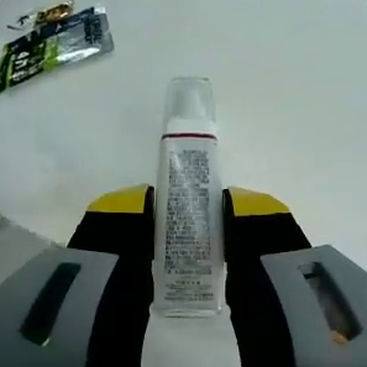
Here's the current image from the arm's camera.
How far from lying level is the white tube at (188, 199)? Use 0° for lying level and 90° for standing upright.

2 deg

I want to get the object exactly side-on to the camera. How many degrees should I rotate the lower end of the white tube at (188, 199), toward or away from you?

turn it away from me by 28 deg

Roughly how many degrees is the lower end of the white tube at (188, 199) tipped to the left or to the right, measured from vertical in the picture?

0 deg

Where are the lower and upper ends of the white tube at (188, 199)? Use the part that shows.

(188, 316) and (188, 78)

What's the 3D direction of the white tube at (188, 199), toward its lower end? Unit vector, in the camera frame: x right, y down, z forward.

(-0.01, 0.90, -0.43)

